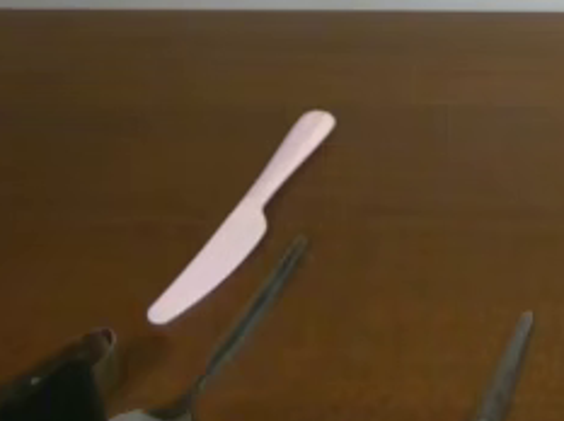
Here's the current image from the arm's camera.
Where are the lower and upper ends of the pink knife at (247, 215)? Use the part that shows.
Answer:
(164, 330) and (324, 110)
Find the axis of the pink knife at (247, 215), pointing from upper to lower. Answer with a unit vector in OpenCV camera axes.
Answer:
[-0.40, 0.62, -0.68]
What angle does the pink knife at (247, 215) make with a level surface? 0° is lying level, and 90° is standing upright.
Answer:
2 degrees
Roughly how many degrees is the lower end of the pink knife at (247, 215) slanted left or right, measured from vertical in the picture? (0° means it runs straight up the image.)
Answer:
Left by 36 degrees
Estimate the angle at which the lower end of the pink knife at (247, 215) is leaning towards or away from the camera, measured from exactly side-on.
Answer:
Towards by 42 degrees
